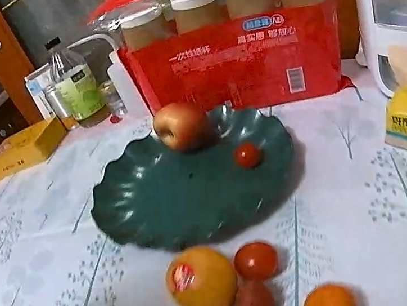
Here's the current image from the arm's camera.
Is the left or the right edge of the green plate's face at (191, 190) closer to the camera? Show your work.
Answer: Normal (right, down, forward): [-0.30, -0.77, -0.55]
Result: right
